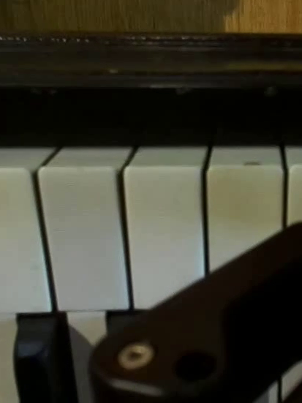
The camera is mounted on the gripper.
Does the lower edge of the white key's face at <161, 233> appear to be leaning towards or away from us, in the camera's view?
away

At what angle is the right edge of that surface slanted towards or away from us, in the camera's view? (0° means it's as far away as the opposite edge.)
9° towards

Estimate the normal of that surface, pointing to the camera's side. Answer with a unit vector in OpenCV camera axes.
[-0.17, 0.42, -0.89]

